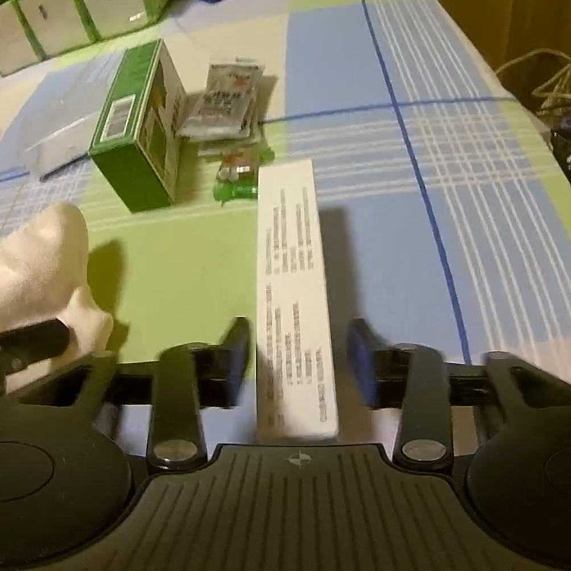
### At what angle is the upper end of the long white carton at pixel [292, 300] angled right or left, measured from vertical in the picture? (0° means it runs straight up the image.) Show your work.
Ends: upper [284, 160]; lower [301, 440]
Result: left by 3°

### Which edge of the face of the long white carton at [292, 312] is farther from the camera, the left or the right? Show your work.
Normal (right, down, forward): (-0.18, -0.53, -0.83)
Result: the left edge

